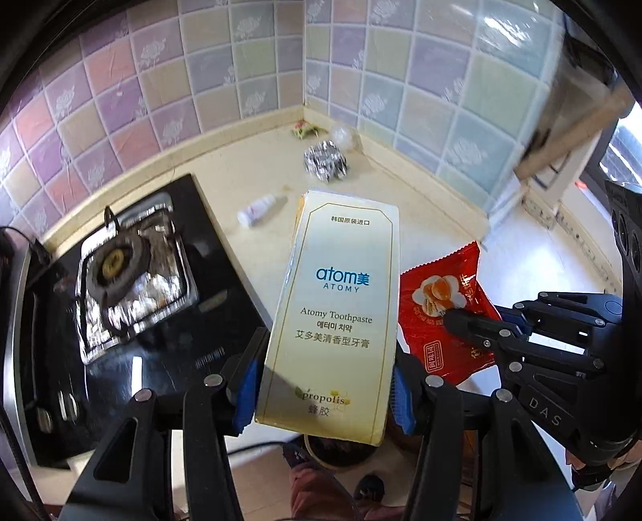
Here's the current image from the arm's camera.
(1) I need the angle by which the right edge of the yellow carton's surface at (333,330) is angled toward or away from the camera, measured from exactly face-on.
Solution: 3 degrees away
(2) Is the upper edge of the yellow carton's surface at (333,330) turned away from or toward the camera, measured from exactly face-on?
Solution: away
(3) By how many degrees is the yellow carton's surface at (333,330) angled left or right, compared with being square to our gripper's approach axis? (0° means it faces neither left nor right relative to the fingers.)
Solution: 1 degree left
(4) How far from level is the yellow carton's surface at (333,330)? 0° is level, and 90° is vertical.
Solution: 9 degrees
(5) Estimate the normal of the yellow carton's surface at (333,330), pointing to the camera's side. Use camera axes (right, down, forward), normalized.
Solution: [0.01, -0.46, -0.89]
